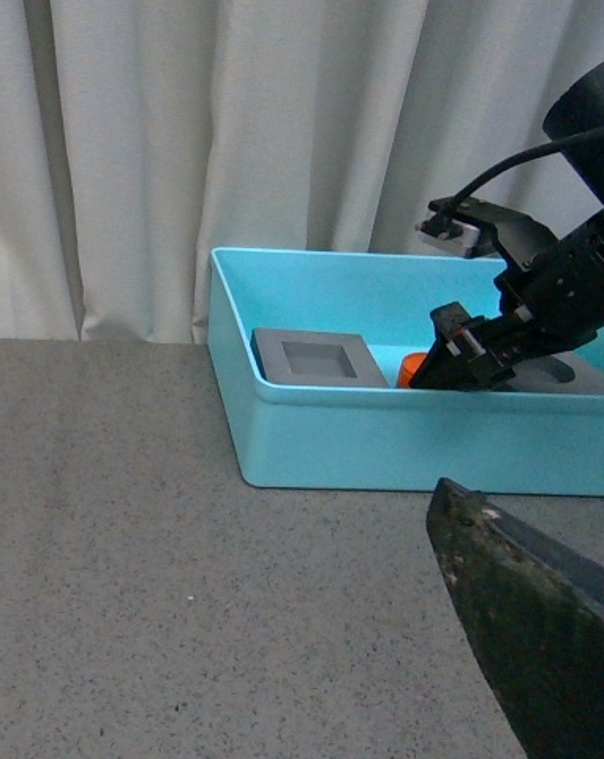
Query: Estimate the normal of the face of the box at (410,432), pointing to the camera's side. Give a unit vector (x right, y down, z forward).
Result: x=0.22, y=0.63, z=-0.74
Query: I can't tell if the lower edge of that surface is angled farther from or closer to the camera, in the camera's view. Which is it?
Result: farther
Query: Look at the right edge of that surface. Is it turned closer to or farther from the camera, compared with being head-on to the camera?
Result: farther
